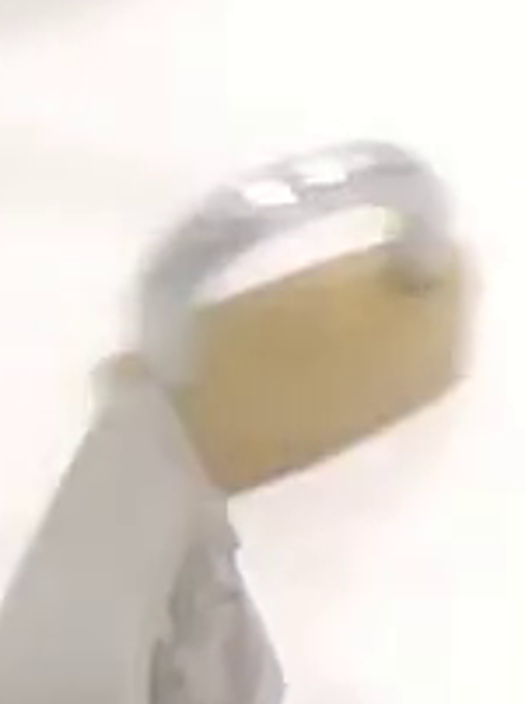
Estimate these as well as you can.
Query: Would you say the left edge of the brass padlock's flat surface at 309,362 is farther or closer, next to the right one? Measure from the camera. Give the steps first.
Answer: Normal (right, down, forward): (0.44, 0.71, -0.55)
Result: Closer
